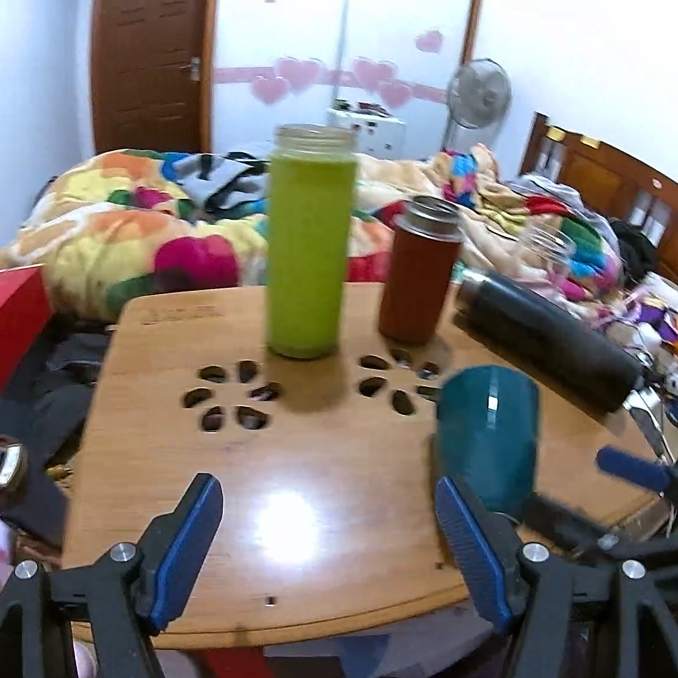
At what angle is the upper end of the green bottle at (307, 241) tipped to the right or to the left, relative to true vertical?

Left by 1 degree

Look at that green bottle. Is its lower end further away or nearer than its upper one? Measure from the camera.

Further away

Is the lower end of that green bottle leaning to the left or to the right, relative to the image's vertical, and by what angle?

Left by 3 degrees

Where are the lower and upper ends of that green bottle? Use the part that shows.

(302, 358) and (314, 125)

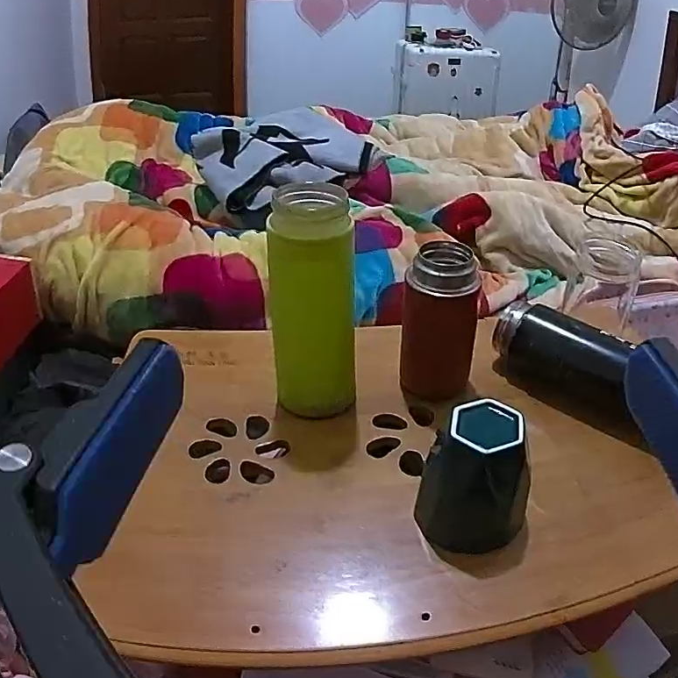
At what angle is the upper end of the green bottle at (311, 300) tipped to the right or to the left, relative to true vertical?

0 degrees

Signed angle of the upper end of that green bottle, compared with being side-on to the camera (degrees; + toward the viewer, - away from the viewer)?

33

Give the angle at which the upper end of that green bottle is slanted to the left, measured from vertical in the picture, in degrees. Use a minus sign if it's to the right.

2

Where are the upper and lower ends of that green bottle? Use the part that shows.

(308, 183) and (317, 417)

